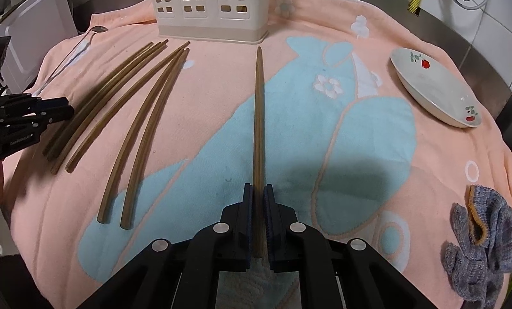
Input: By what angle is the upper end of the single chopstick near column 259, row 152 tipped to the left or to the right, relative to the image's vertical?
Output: 1 deg right
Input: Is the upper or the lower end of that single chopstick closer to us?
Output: Lower
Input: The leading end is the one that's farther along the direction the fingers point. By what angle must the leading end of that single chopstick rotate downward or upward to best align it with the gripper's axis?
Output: Turn it 38 deg down
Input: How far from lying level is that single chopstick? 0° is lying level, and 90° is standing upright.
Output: 1 deg
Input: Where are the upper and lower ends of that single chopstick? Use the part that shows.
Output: column 260, row 46 and column 257, row 258
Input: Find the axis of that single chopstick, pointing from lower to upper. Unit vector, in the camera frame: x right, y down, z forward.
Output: x=0.02, y=-0.84, z=0.55
